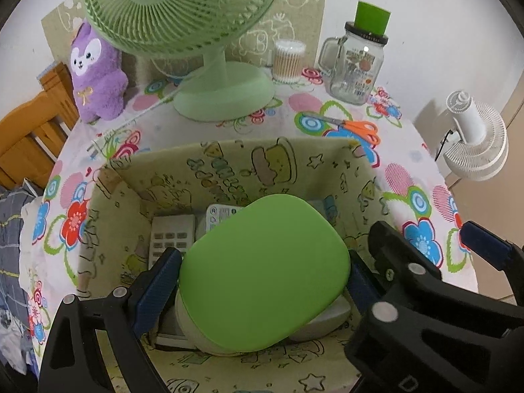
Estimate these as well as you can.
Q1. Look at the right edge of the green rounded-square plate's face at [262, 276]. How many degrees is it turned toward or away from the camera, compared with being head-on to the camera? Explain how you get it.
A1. Normal (right, down, forward): x=-0.11, y=-0.44, z=-0.89
Result: 6° toward

